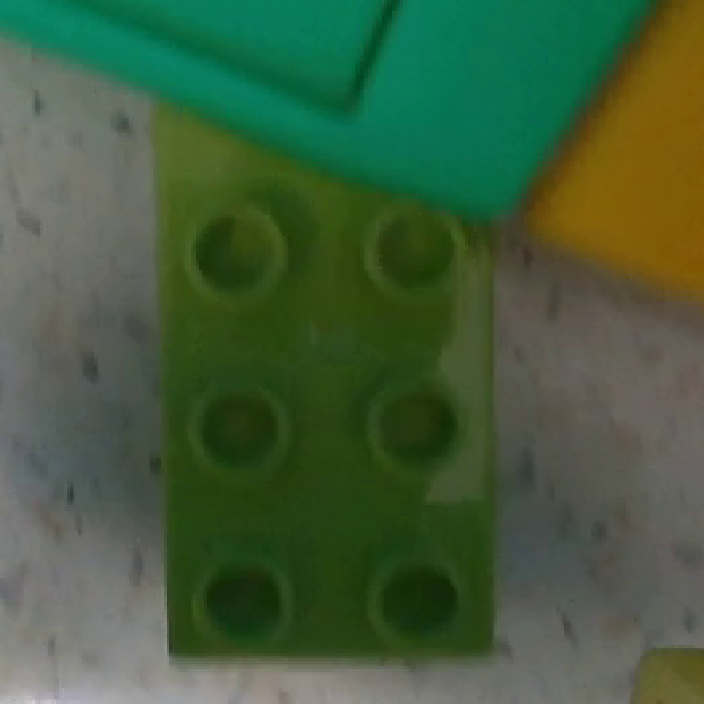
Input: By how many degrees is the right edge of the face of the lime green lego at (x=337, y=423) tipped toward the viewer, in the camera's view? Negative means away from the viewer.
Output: -2
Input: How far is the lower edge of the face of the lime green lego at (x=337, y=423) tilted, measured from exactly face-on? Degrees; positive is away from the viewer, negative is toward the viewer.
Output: 9
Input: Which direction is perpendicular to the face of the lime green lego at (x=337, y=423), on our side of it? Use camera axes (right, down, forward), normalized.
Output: x=0.06, y=0.10, z=-0.99
